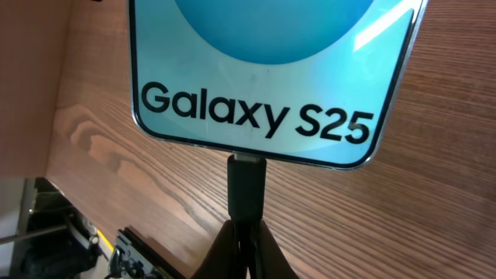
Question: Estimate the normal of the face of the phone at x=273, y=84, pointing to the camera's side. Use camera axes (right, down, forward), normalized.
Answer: x=-0.17, y=0.30, z=-0.94

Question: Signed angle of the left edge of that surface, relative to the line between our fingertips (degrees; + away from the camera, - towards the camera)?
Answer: 10

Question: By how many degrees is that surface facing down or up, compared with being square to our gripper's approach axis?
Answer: Up by 7 degrees.

